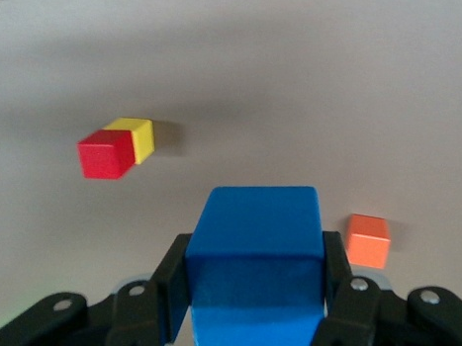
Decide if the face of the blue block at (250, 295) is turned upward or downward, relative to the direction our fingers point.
Down.
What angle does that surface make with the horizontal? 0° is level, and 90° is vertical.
6°.
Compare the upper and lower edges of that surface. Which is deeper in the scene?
Lower.
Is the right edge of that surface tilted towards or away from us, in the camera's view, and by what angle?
Towards by 8°.
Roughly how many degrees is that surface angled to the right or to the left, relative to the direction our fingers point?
Left by 2°.
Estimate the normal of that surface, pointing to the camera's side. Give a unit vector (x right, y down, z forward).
[-0.16, 0.41, -0.90]
